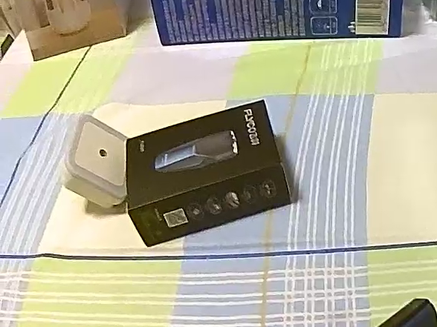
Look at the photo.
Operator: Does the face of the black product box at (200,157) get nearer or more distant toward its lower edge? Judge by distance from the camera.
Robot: nearer
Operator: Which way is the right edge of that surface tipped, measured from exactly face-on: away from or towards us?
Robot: towards
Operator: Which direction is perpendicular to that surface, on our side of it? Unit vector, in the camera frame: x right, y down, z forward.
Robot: x=-0.22, y=-0.68, z=-0.70
